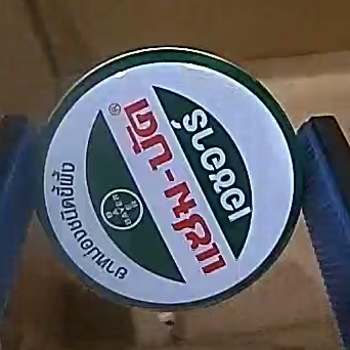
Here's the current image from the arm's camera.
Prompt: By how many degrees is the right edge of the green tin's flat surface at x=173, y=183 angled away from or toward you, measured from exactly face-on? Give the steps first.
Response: Normal (right, down, forward): [0.03, 0.13, -0.99]
Result: away by 1 degree

